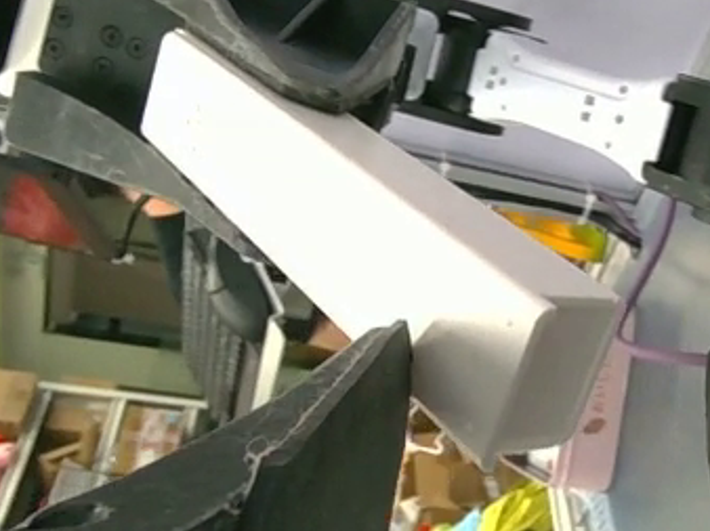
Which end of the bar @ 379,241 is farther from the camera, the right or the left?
the left end
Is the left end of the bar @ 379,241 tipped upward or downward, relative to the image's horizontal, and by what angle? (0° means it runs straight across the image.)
upward by 37°
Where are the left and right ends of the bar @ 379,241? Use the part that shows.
142,65 and 595,401
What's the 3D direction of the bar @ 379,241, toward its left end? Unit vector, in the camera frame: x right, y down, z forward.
(-0.51, -0.42, 0.75)
